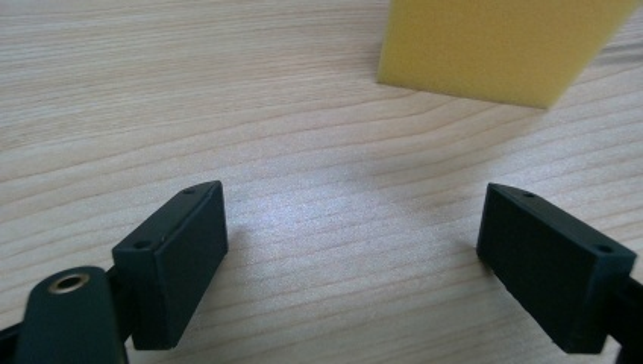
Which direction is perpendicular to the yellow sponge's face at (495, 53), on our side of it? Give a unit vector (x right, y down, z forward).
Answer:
[-0.21, 0.85, -0.48]
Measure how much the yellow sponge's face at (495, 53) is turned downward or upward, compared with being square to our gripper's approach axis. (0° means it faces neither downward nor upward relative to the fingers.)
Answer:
Down by 43°
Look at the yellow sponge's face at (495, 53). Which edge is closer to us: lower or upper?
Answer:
Upper
